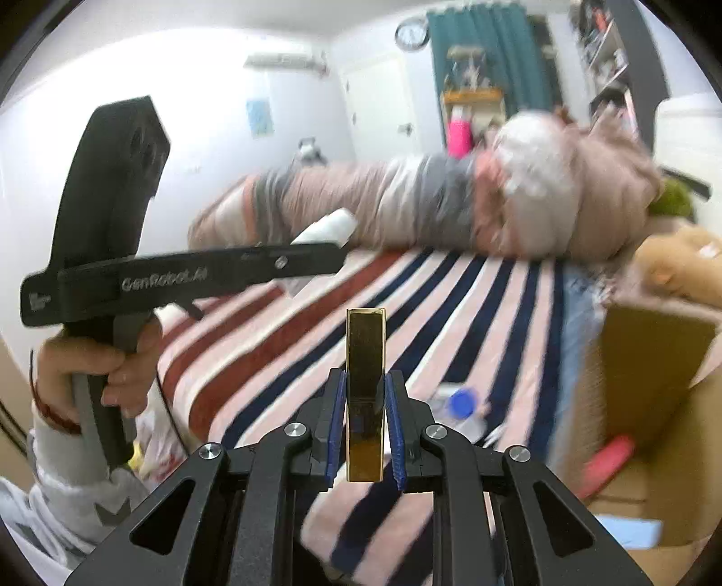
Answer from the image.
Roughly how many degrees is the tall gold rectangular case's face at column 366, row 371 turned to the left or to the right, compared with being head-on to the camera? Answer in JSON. {"direction": "right", "degrees": 1}
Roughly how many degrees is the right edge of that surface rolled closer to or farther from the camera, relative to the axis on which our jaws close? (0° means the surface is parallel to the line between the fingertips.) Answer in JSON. {"direction": "none", "degrees": 0}
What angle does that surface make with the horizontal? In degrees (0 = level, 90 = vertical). 57 degrees
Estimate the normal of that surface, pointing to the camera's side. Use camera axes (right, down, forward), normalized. [0.00, -0.08, -1.00]
